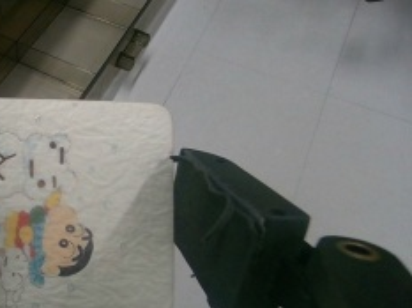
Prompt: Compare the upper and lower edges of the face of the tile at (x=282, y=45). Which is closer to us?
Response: lower

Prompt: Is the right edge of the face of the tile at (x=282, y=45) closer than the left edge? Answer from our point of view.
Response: no

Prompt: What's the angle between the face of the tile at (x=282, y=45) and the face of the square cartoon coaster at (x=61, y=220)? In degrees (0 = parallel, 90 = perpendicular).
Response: 20 deg

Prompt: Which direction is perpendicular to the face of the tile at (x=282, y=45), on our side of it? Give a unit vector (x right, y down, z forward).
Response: [0.31, -0.57, -0.76]

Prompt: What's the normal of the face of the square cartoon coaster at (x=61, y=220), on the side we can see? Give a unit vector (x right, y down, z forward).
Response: [0.41, -0.26, -0.87]

